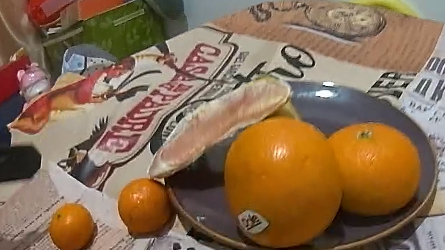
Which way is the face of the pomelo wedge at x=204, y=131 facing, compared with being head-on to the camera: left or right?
Left
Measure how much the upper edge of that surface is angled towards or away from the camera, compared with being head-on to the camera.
26 deg away from the camera
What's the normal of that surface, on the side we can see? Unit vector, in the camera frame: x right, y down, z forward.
x=-0.23, y=-0.44, z=-0.87
